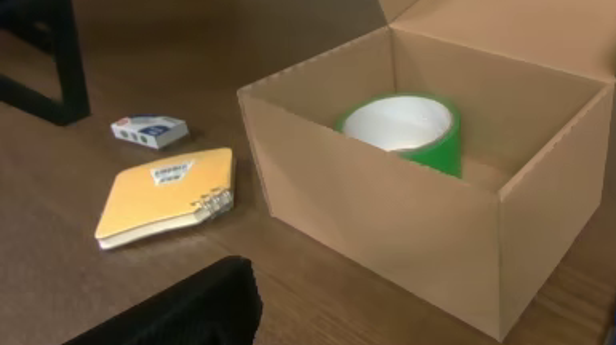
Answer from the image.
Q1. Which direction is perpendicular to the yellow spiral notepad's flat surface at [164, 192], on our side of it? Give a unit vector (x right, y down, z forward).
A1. x=-0.22, y=-0.79, z=-0.57

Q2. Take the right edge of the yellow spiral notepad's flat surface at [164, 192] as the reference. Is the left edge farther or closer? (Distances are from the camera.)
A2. farther

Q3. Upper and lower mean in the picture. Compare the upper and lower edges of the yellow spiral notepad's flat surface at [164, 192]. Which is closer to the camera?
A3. lower

